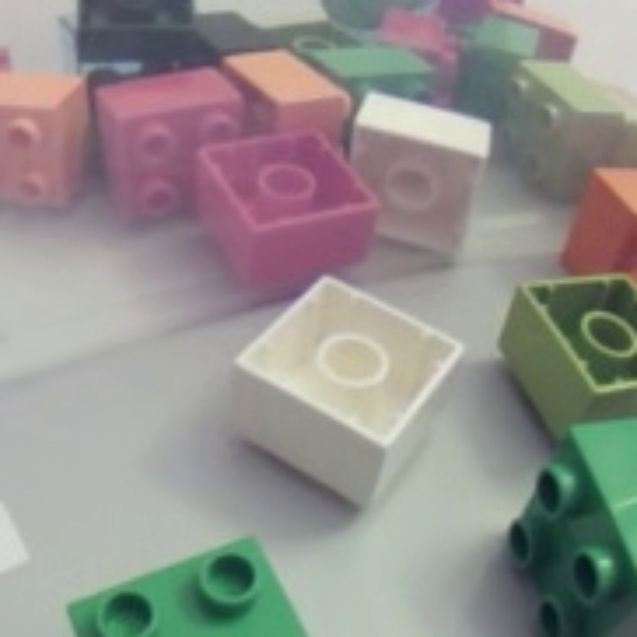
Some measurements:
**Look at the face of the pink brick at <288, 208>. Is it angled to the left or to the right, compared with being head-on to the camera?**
to the right

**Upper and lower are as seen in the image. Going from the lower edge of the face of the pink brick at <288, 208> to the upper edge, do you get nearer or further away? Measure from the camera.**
nearer

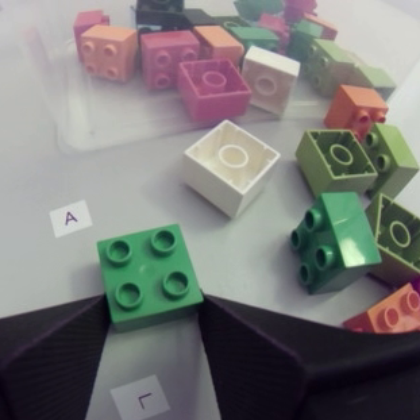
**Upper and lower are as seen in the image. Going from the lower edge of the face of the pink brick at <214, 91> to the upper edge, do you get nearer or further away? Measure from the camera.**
nearer

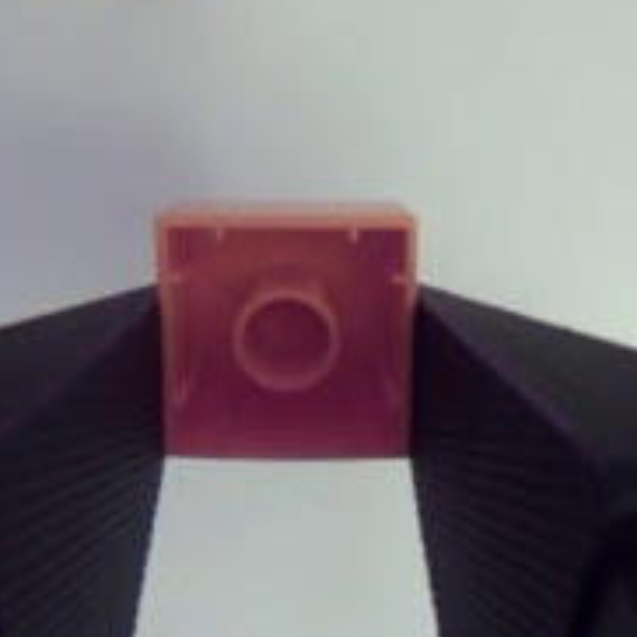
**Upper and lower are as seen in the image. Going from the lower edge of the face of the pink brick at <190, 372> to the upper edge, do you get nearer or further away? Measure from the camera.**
nearer

